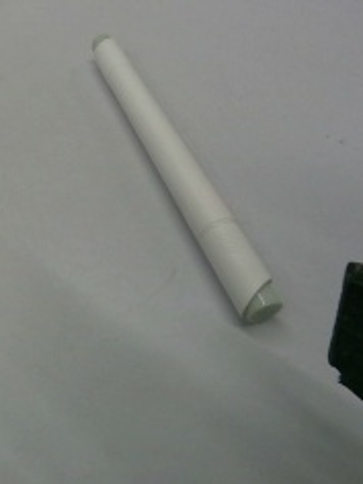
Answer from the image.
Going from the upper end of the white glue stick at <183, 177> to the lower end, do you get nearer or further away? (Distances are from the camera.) nearer
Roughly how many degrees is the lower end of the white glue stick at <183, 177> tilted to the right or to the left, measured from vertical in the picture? right by 32 degrees
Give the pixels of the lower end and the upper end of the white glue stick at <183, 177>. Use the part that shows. <269, 316> and <96, 38>
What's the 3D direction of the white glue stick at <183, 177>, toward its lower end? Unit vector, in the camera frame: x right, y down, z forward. [0.40, 0.75, -0.53]
